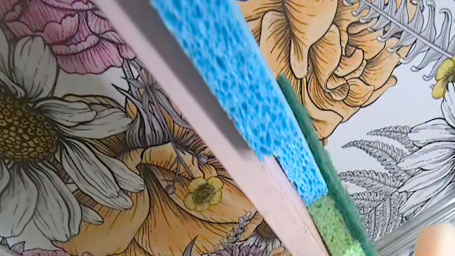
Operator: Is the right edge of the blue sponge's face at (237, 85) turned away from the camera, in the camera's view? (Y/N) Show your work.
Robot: Normal (right, down, forward): (0.35, 0.51, -0.78)
Result: Y
